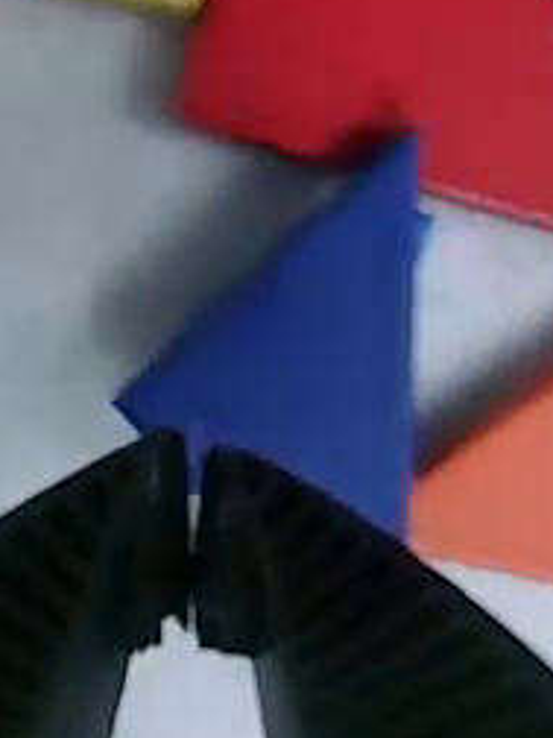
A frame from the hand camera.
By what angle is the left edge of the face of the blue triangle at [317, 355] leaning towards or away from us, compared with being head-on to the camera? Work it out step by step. Normal (right, down, forward): (0.07, 0.09, -0.99)
Result: towards us by 6 degrees
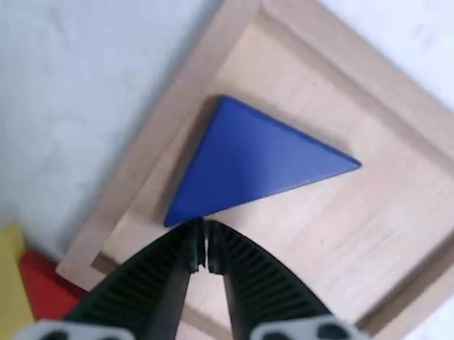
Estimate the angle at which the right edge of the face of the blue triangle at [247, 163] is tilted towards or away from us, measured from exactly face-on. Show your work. Normal (right, down, forward): (0.00, 0.34, -0.94)
Result: away from us by 4 degrees
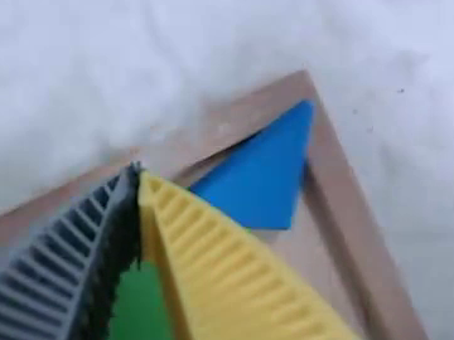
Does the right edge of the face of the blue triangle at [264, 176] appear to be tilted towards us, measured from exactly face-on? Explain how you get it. Normal (right, down, forward): (0.36, 0.07, -0.93)
Result: nope
